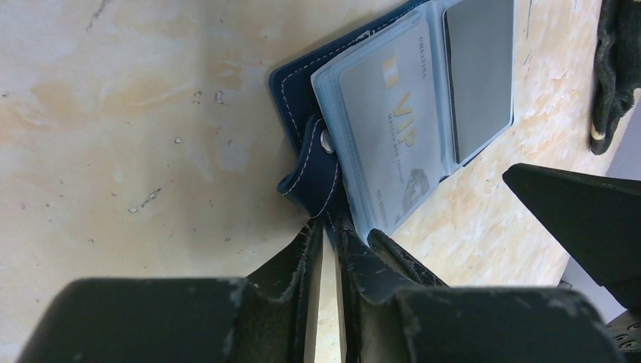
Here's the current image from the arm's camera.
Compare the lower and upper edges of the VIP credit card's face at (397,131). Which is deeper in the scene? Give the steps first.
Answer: Normal (right, down, forward): (0.63, 0.28, -0.73)
Result: lower
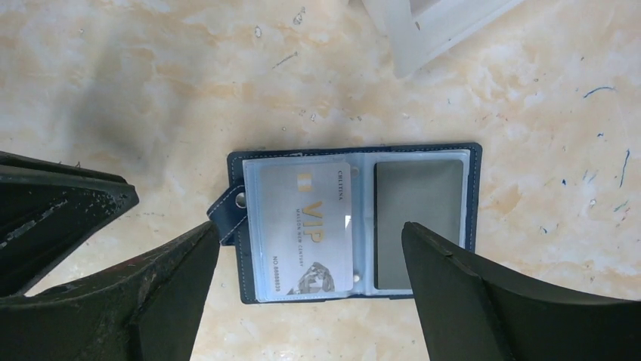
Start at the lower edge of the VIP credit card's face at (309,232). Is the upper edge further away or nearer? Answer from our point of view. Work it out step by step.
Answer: Normal (right, down, forward): (0.04, 0.24, -0.97)
Result: nearer
